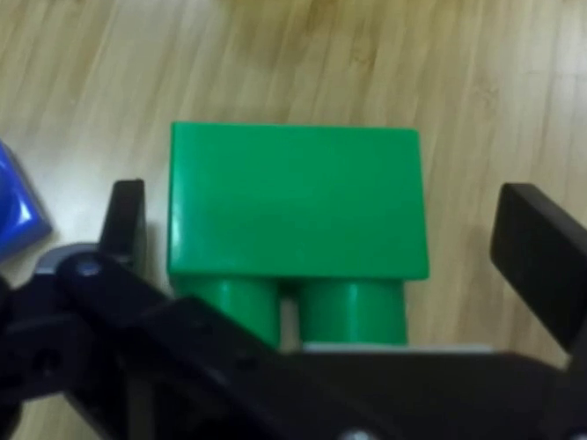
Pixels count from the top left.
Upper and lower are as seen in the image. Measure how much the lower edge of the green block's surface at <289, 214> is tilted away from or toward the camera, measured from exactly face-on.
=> Toward by 8 degrees.
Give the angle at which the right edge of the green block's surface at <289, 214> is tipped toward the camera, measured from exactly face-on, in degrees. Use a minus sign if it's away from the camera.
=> -7
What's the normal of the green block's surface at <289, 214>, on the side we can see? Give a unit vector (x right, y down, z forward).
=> [0.13, -0.13, -0.98]
